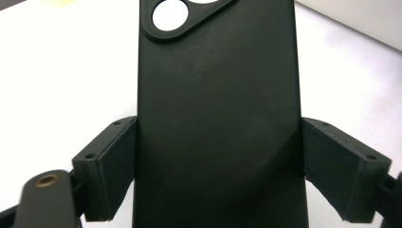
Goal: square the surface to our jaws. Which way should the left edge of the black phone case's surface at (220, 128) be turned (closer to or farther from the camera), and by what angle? Turn it 5 degrees closer to the camera
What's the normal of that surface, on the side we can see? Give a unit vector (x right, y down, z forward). (-0.09, -0.05, -0.99)
